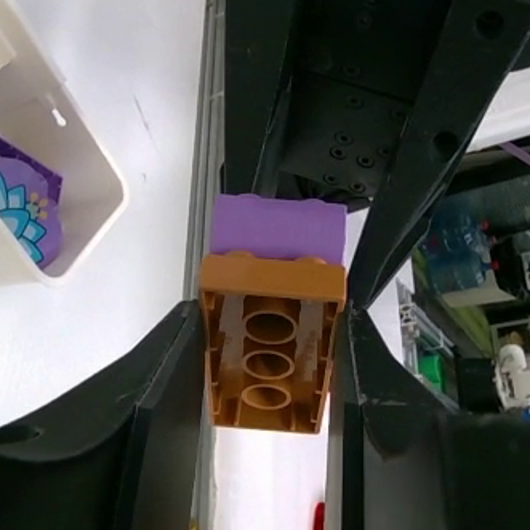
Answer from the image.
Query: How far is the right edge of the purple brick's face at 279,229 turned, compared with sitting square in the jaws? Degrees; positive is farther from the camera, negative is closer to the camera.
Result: -1
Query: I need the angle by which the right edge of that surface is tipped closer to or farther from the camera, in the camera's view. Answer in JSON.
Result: {"direction": "closer", "degrees": 1}
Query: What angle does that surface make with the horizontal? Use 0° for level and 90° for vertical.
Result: 61°.
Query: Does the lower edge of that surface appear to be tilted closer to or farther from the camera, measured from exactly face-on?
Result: Closer.
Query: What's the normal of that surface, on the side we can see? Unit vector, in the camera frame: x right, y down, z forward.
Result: [-0.04, -0.44, -0.90]
